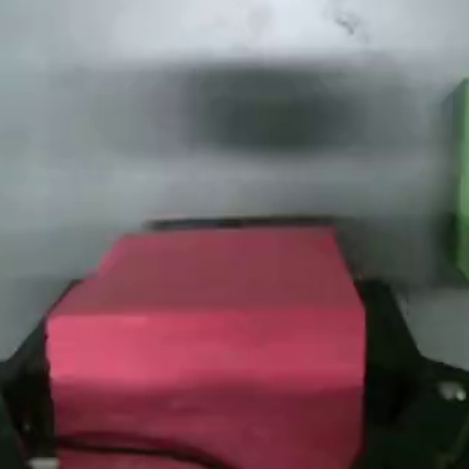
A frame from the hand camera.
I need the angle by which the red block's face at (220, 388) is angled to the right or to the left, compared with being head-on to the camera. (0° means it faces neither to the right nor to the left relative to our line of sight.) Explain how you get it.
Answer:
Normal (right, down, forward): (-0.07, 0.23, -0.97)
Result: 6 deg to the left
